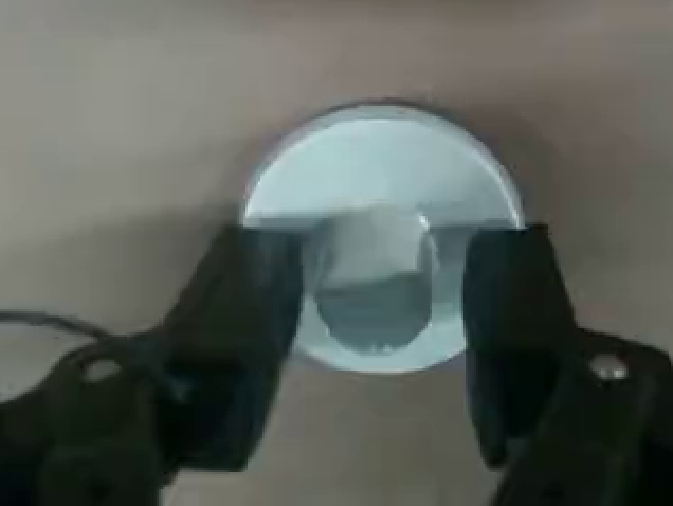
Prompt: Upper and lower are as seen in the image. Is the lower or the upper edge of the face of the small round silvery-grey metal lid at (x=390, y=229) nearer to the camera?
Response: upper

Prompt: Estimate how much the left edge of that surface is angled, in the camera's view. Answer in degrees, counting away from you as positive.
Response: 3

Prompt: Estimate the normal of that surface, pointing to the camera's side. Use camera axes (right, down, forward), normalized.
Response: (-0.11, 0.38, -0.92)

